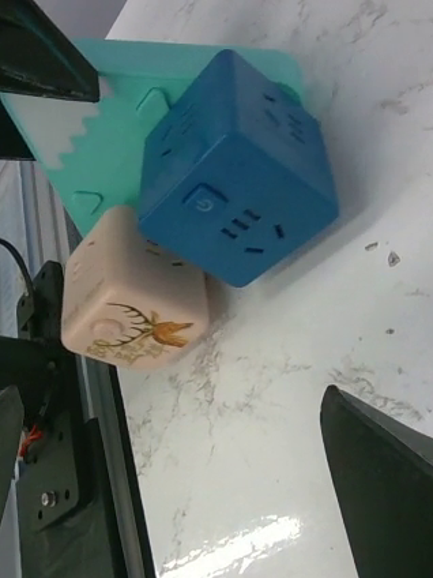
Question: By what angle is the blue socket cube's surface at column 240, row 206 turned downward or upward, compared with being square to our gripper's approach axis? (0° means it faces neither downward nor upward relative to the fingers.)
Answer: down by 1 degree

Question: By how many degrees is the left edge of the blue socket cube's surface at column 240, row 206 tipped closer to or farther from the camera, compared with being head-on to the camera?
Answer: closer by 6 degrees

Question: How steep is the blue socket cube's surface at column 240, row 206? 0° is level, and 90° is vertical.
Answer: 76 degrees

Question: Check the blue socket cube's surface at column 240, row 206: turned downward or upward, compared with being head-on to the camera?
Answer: down

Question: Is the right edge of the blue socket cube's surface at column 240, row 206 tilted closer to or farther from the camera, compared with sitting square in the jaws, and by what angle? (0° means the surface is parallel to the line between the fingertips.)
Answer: 0 degrees

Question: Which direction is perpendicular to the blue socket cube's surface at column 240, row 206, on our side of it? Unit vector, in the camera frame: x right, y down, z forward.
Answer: (0.05, 0.73, -0.68)

